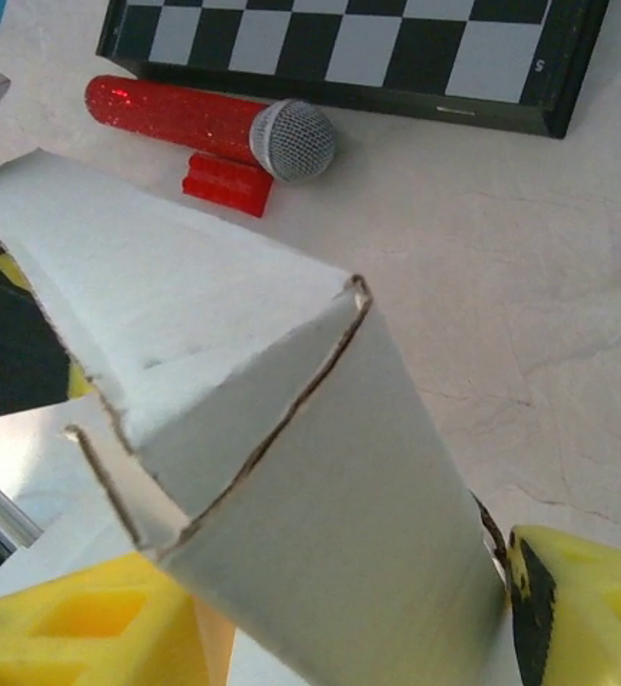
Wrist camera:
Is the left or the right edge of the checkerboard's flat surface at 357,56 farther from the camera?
left

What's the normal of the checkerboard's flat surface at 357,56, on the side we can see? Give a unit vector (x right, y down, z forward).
(-0.53, -0.05, -0.84)

